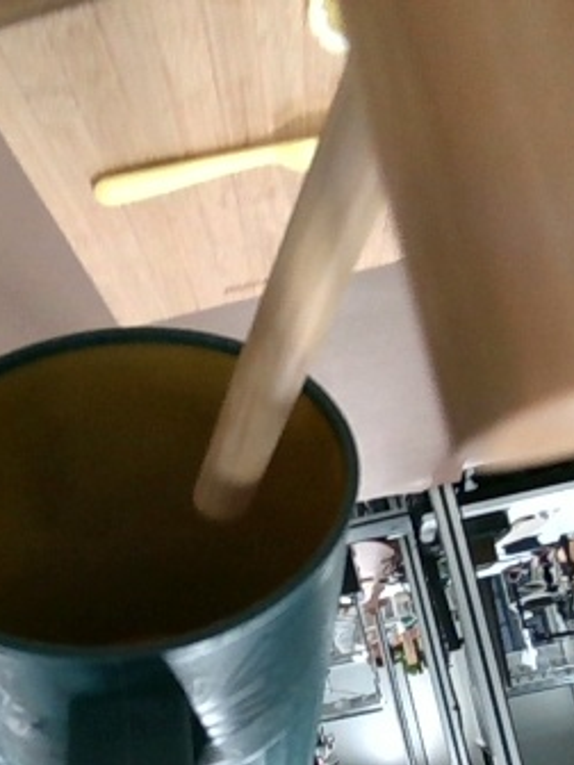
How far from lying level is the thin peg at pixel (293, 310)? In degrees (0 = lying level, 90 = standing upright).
20°

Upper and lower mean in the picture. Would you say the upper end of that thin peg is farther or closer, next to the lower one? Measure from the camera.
Closer

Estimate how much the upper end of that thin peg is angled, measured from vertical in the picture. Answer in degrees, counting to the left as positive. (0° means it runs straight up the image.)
-21

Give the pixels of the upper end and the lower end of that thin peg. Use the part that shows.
(387, 70) and (212, 519)

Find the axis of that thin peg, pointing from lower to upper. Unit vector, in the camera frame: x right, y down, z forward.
[0.28, -0.68, -0.68]

